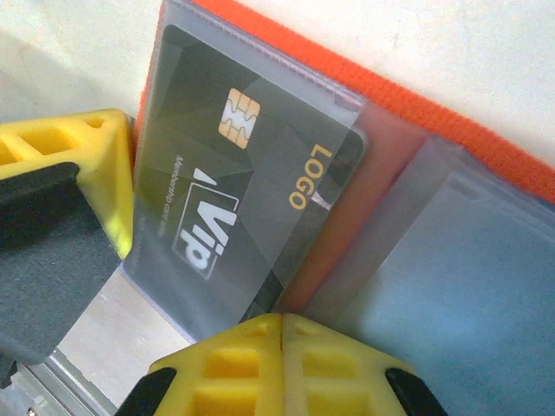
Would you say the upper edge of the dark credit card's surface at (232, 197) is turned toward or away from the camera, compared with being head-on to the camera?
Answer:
Toward the camera
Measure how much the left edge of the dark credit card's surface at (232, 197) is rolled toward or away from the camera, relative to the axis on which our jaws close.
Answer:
Away from the camera by 28°
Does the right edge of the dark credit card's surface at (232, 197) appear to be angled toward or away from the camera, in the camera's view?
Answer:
Toward the camera
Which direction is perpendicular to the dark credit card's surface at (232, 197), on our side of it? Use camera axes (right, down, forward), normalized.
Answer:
x=-0.47, y=0.33, z=-0.82
